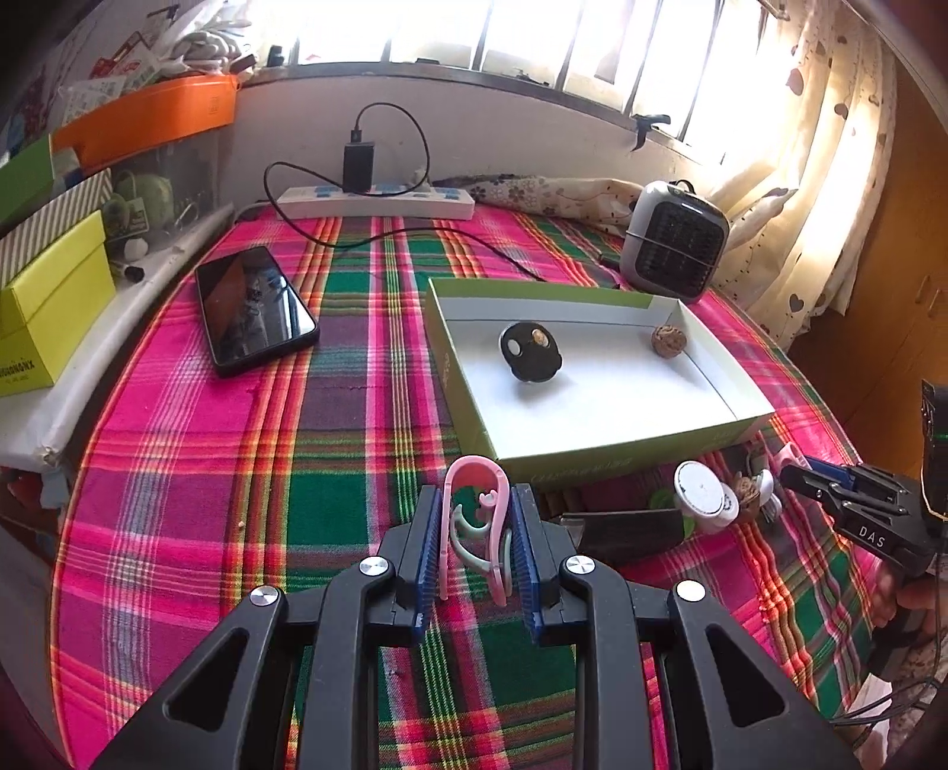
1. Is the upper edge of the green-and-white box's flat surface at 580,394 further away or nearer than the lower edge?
Further away
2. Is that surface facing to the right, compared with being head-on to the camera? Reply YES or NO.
YES
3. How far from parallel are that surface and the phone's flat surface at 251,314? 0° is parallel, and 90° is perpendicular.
2°
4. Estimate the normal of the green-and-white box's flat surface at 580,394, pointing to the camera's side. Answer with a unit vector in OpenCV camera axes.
(0.18, -0.70, -0.69)
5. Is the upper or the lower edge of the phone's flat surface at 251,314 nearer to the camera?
Lower
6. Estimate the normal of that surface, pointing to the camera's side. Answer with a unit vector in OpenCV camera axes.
(0.21, -0.69, -0.69)
